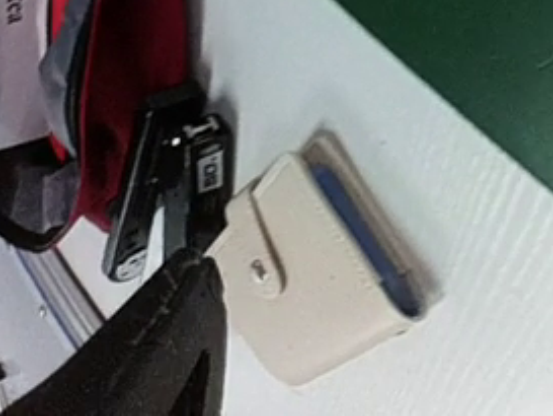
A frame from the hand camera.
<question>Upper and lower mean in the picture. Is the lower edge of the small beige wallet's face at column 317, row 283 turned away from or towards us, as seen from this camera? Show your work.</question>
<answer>Normal (right, down, forward): x=-0.76, y=0.33, z=-0.56
Result: Away from us.</answer>
